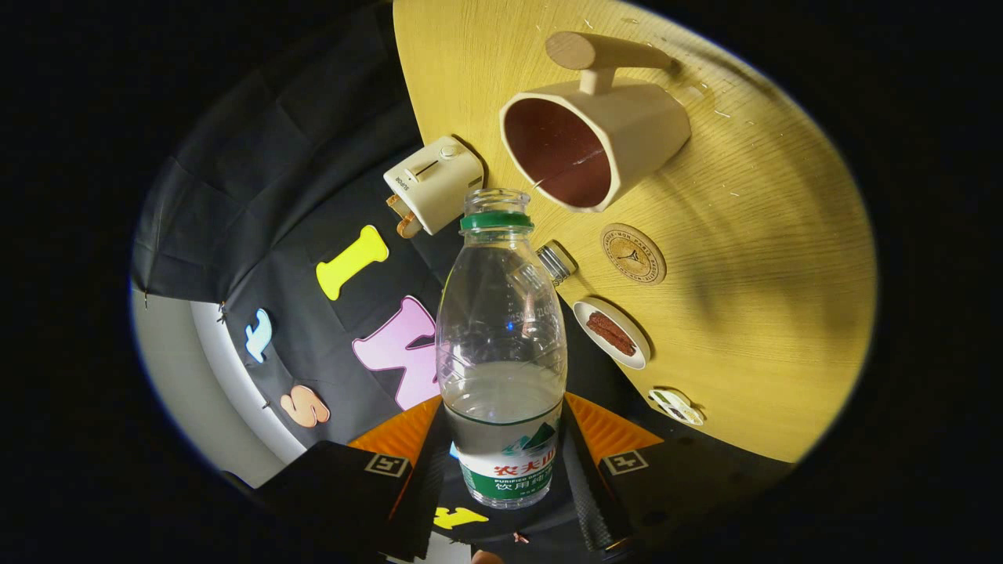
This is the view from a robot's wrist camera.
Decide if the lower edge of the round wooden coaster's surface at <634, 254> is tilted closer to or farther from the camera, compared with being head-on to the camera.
farther

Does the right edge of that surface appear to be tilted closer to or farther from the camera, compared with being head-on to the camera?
closer

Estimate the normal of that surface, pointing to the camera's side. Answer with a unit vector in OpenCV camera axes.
x=-0.78, y=0.62, z=-0.09

